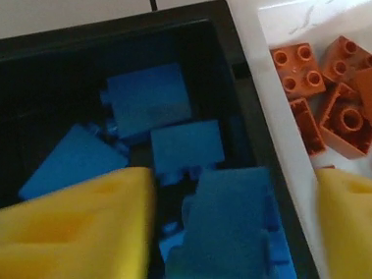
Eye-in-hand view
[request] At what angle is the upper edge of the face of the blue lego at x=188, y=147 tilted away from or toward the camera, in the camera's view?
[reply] Away from the camera by 3 degrees
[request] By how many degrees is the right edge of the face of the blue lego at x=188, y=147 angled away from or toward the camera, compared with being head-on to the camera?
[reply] Away from the camera by 7 degrees
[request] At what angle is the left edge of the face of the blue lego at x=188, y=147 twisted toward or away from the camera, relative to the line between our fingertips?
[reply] Toward the camera by 13 degrees
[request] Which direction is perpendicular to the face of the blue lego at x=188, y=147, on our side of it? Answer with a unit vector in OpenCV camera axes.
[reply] (0.12, -0.07, -0.99)
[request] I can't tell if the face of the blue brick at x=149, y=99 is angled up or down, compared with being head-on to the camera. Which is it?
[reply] Up
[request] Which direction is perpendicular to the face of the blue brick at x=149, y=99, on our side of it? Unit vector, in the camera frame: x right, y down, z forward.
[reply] (0.08, -0.13, -0.99)
